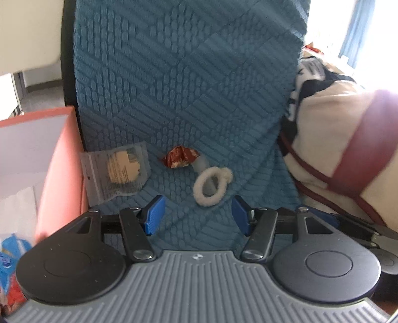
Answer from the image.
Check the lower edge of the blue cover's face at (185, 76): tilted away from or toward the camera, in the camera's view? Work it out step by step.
Normal (right, down, forward): (0.30, 0.62, -0.72)
Result: Away
